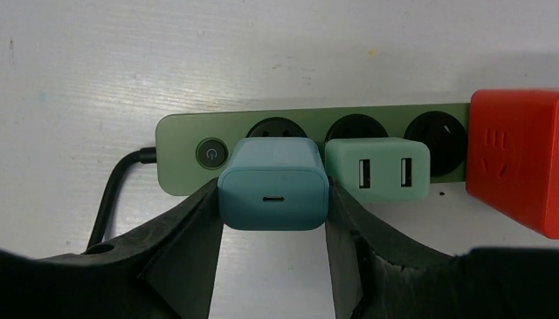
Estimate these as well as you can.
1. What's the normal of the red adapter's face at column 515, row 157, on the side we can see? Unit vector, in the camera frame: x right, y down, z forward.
x=-1.00, y=0.02, z=-0.04
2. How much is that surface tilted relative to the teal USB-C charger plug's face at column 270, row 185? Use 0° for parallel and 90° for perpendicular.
85°
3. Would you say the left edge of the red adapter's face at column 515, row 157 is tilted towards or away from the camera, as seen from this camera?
Away
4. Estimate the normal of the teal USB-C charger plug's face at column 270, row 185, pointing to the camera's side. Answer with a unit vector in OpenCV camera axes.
x=-0.05, y=0.18, z=-0.98
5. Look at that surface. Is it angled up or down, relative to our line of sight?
Down
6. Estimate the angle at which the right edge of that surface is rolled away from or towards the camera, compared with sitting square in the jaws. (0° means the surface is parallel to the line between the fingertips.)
Towards by 1°
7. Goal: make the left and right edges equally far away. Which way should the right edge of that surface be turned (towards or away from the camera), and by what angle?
Turn it away from the camera by 4°
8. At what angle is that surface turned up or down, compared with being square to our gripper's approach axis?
Up by 42°
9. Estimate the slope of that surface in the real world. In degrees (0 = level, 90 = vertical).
7°
